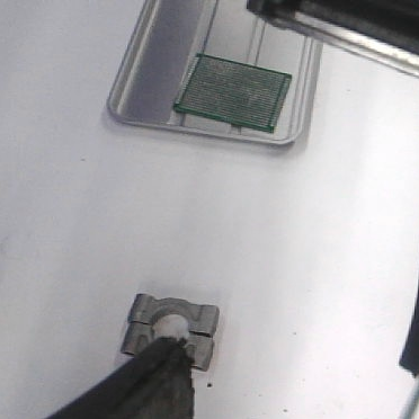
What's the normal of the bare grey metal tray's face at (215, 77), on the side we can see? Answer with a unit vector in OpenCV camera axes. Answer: [-0.11, -0.52, -0.85]
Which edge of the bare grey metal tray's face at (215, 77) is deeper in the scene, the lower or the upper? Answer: upper
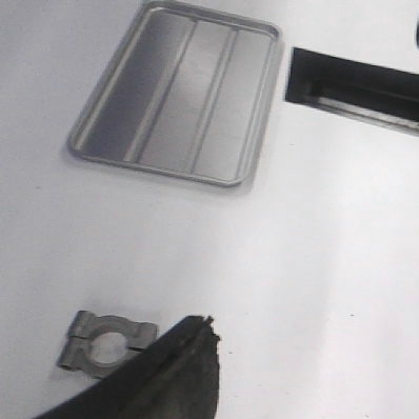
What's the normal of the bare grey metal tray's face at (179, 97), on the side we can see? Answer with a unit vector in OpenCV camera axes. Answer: [-0.01, -0.61, -0.79]
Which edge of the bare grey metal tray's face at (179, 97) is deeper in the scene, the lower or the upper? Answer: upper
